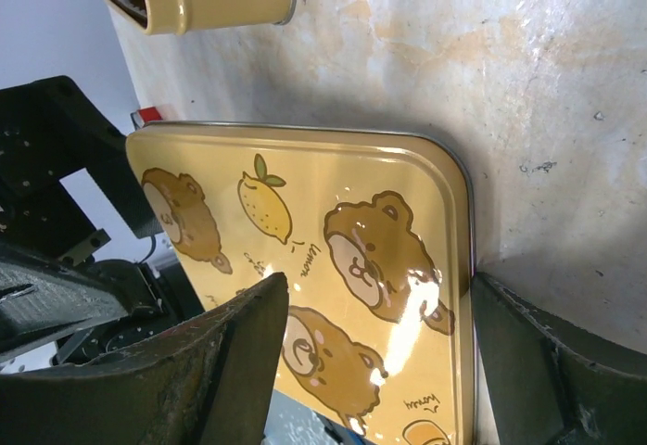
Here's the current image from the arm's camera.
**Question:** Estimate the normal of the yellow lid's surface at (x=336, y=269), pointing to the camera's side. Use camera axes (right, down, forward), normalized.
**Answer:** x=-0.61, y=0.47, z=-0.64

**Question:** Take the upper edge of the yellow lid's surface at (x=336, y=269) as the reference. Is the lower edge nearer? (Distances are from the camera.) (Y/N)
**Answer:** N

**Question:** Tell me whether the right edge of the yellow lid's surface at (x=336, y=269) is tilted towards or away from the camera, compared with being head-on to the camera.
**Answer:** Towards the camera.

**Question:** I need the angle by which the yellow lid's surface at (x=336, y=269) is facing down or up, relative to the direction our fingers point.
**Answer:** 16 degrees up.

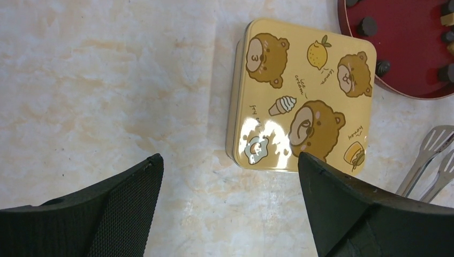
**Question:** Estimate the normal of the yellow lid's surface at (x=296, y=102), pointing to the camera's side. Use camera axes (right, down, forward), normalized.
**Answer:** x=0.19, y=0.03, z=-0.98

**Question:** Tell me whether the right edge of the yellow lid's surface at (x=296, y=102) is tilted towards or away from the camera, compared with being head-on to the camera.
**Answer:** Away from the camera.

